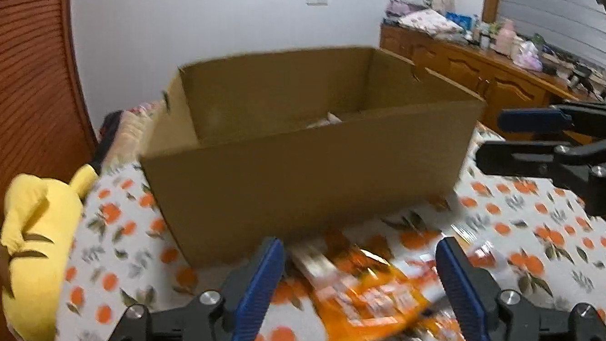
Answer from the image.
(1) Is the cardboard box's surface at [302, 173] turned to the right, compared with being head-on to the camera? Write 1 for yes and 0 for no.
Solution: 1
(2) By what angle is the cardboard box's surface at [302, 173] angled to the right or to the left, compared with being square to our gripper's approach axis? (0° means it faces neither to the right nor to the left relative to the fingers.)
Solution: 29 deg right.
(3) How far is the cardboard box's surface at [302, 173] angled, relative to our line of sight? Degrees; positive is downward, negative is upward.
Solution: 39
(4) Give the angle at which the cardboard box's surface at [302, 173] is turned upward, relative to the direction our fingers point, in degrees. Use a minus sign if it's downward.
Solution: -26
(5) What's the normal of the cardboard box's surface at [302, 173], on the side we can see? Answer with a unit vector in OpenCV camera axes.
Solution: (0.31, 0.60, -0.74)
